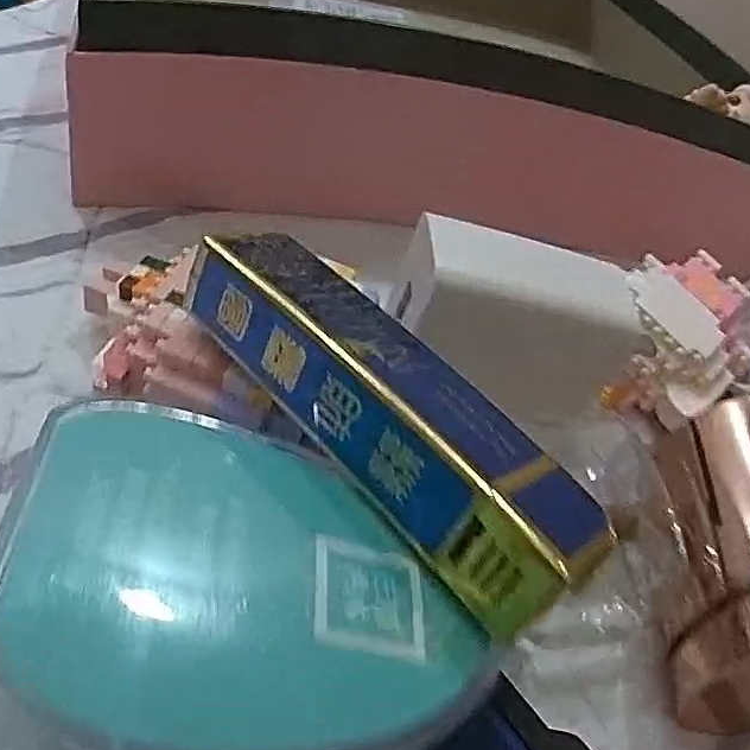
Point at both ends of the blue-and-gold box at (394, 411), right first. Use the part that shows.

(571, 593) and (202, 241)

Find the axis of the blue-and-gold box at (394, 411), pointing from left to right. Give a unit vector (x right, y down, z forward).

(0.67, 0.60, -0.44)

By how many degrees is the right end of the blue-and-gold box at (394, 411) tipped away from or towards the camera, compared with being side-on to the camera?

Towards the camera by 26 degrees

